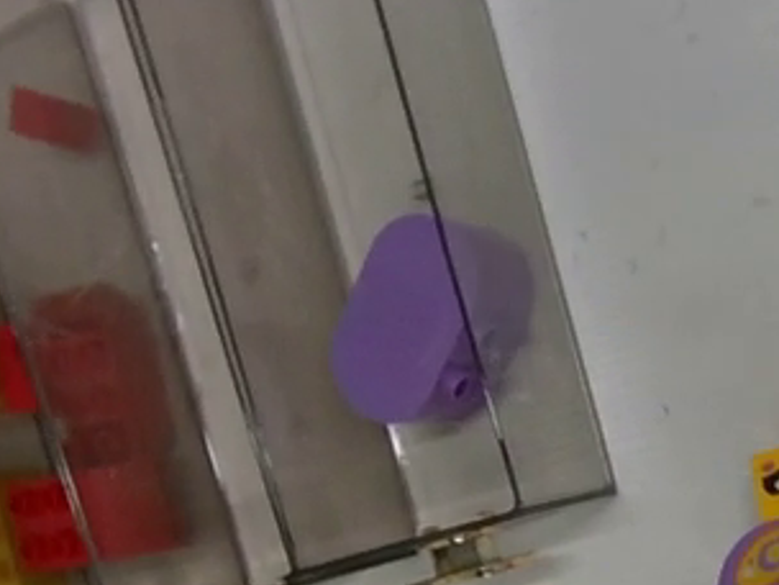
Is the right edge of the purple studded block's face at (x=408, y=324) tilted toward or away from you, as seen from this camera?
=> toward
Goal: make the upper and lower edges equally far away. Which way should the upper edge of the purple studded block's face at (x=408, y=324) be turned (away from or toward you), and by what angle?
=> turn it toward me by 4 degrees
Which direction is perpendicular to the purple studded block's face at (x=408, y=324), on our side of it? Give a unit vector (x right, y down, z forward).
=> x=-0.58, y=-0.08, z=-0.81
